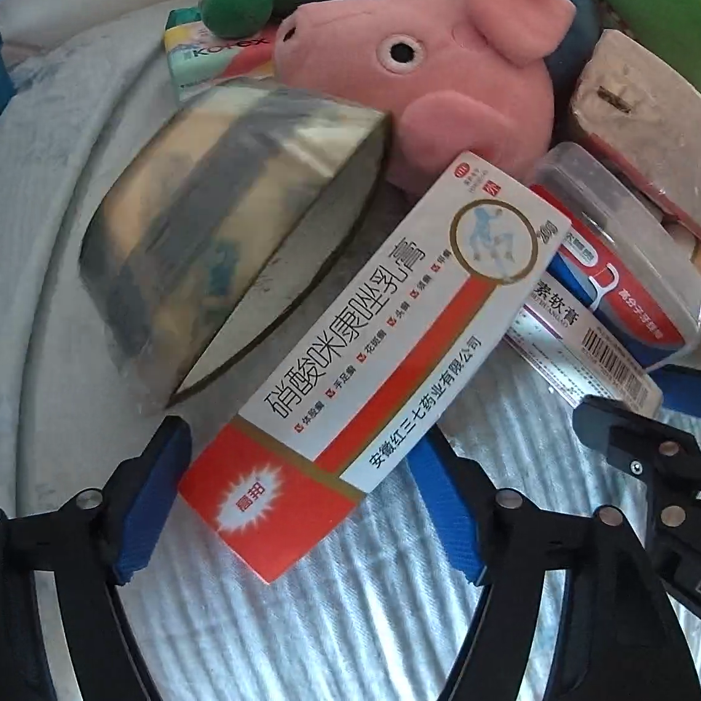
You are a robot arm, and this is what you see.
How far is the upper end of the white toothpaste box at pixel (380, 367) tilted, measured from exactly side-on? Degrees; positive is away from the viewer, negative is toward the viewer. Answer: 6
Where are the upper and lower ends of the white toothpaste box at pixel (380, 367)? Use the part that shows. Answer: (522, 180) and (218, 539)
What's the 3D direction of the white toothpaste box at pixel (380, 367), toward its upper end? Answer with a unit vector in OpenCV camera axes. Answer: (0.65, -0.76, 0.05)
